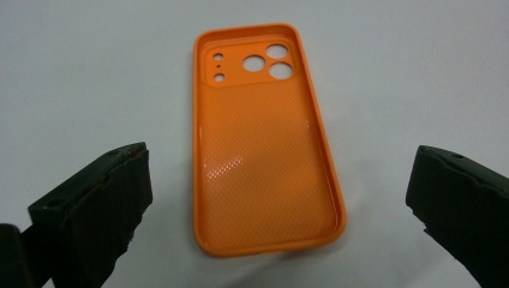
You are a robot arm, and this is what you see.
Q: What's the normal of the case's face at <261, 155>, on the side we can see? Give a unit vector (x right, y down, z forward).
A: [-0.02, -0.47, -0.88]
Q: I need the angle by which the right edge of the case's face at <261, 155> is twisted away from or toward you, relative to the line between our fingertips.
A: Toward by 2 deg
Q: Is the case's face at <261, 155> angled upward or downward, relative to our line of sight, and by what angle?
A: Up by 26 deg
